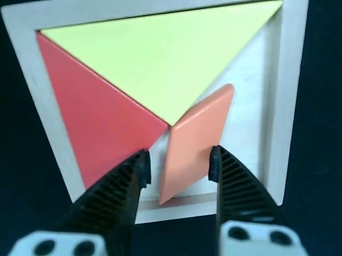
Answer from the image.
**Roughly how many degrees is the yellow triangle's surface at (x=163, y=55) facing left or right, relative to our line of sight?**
0 degrees

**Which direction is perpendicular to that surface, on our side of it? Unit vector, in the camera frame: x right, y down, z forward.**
[0.02, 0.38, -0.93]

